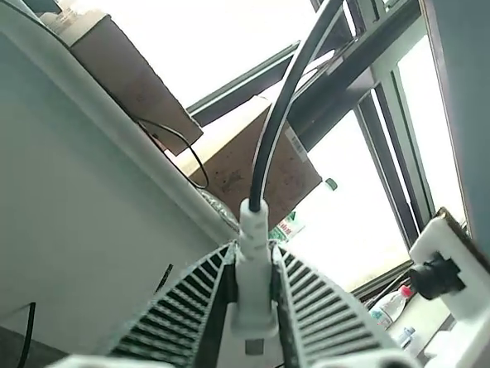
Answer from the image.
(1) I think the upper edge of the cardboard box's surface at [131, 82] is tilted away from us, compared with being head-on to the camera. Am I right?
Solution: No.
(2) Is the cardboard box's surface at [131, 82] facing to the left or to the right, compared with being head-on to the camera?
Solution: To the right.
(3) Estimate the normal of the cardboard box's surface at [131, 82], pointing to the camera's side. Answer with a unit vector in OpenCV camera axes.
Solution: (0.50, 0.37, -0.78)
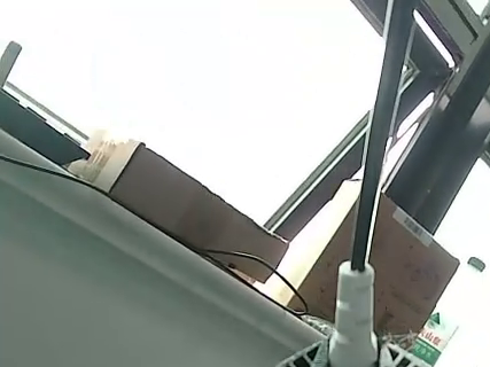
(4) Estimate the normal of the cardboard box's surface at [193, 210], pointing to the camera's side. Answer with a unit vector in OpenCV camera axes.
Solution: (0.50, 0.14, -0.86)
